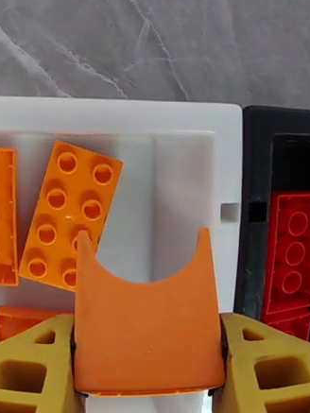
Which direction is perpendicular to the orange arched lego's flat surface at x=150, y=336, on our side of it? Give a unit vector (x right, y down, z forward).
(0.06, -0.51, -0.86)
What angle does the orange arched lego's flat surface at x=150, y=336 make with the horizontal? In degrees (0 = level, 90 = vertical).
41°
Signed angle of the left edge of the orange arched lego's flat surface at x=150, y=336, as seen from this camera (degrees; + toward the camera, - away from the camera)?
3
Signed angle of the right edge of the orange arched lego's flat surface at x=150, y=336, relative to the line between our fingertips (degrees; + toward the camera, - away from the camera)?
-2
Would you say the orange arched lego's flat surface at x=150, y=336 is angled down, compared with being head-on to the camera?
No
